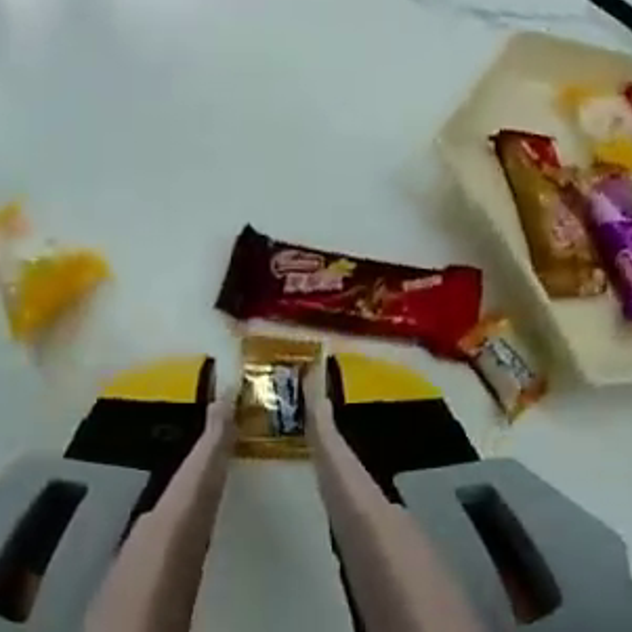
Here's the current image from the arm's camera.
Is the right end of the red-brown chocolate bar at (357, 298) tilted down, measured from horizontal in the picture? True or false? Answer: True.
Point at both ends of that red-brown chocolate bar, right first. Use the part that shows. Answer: (490, 321) and (225, 268)
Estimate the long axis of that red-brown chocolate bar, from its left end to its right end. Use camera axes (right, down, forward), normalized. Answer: [0.97, 0.23, -0.04]
